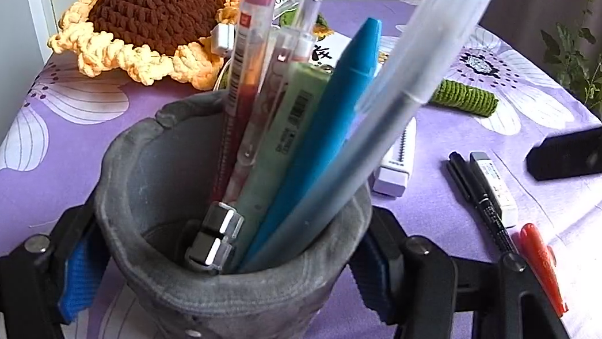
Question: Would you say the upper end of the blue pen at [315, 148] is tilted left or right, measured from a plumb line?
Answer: right

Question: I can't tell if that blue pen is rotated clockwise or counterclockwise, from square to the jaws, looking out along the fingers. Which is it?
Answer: clockwise

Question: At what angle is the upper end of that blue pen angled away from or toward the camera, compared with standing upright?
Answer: away by 15 degrees

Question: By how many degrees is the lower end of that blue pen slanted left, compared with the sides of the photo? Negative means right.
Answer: 29

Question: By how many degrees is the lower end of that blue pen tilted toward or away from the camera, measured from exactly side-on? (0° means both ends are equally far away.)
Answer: away by 29 degrees

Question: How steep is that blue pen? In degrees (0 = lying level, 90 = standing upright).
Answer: 67 degrees

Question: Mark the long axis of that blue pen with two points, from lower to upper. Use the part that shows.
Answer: [240, 270] and [380, 21]

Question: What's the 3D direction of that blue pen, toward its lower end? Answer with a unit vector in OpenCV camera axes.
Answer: [-0.43, 0.77, 0.47]

